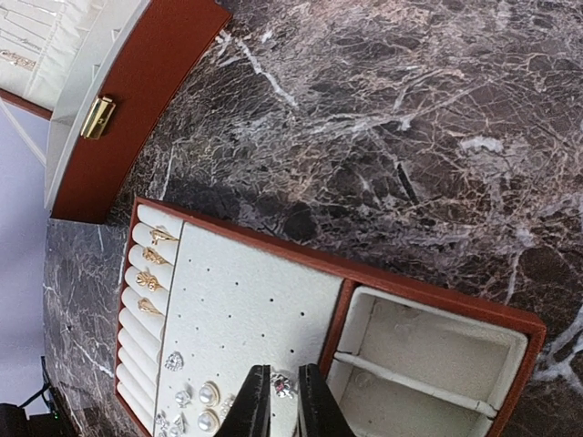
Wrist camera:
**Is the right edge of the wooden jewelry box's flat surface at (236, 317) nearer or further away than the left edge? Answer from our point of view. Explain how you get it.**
Normal (right, down, forward): x=-0.58, y=-0.14, z=-0.80
Result: Nearer

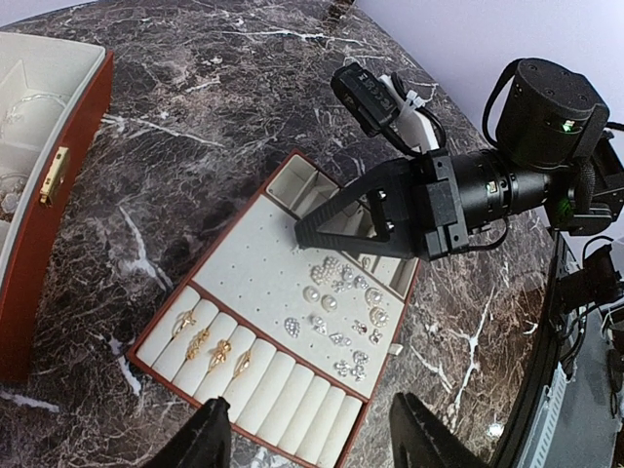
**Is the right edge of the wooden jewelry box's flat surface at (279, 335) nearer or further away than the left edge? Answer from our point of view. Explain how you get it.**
Normal (right, down, forward): x=0.45, y=-0.41, z=-0.79
Result: Further away

